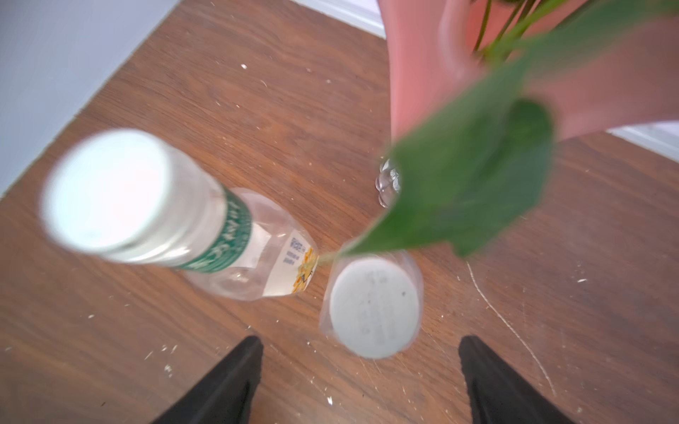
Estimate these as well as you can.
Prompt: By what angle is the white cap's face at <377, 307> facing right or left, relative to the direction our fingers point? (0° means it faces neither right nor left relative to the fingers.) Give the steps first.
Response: Normal (right, down, forward): [-0.05, -0.23, -0.97]
Fingers: [0.05, -0.44, 0.90]
Result: 0°

